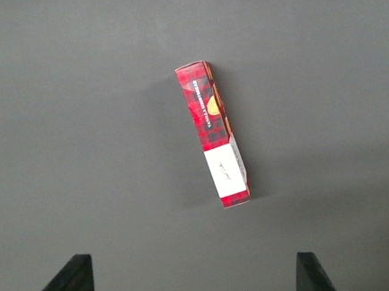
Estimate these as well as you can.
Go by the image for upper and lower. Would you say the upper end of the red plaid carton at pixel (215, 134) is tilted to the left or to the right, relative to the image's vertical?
left

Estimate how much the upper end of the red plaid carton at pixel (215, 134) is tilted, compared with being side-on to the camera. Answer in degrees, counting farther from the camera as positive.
-8

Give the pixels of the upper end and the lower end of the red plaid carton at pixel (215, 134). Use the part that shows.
(189, 64) and (240, 203)

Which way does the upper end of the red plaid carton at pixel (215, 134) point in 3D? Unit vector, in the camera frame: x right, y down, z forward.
[-0.35, -0.93, -0.14]

